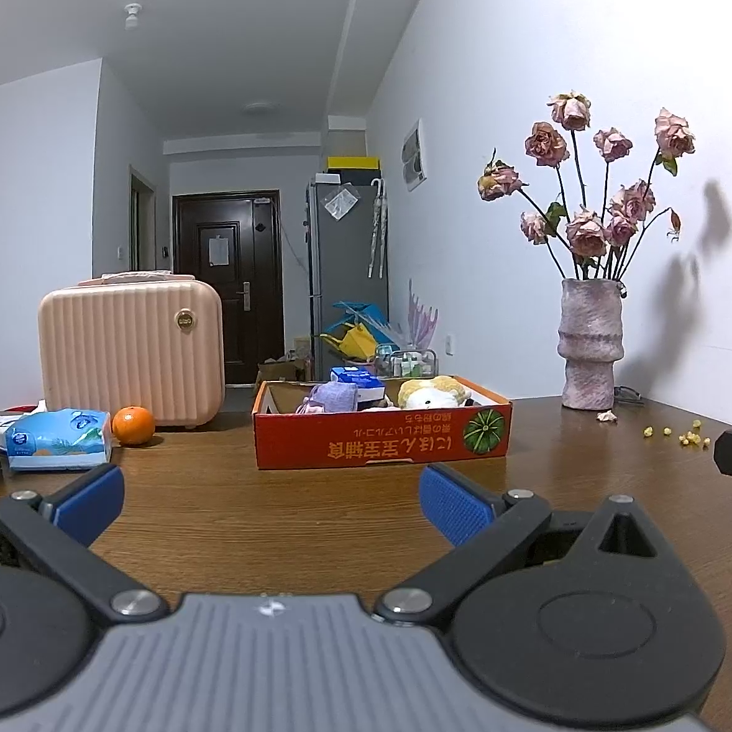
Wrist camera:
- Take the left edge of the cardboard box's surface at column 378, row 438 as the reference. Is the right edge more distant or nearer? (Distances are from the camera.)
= More distant
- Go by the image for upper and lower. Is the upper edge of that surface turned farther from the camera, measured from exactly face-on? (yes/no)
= No
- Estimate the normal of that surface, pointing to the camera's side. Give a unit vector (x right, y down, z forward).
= x=0.16, y=0.19, z=-0.97
